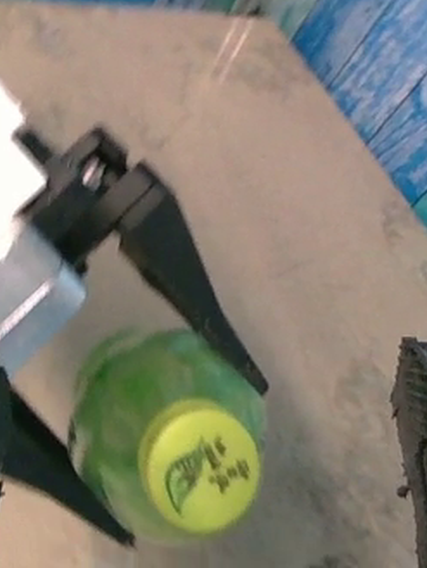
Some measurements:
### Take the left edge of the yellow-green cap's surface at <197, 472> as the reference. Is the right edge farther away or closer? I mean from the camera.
farther away

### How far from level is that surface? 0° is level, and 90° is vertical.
34°

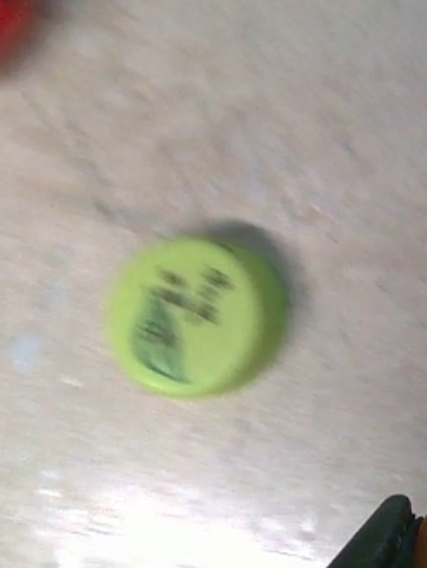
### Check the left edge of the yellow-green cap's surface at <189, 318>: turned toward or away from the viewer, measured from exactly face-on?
away

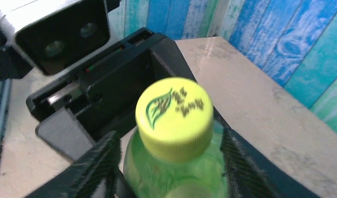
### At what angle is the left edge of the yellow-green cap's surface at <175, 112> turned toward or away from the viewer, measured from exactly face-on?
4° away

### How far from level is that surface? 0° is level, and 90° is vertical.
17°

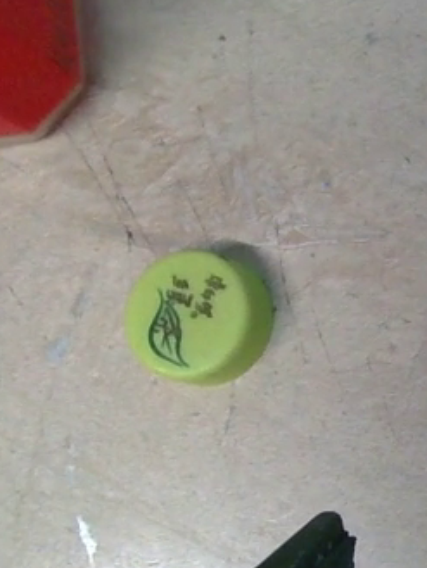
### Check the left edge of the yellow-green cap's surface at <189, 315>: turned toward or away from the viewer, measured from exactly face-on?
away

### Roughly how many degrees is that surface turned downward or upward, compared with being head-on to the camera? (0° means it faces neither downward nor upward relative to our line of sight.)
11° up

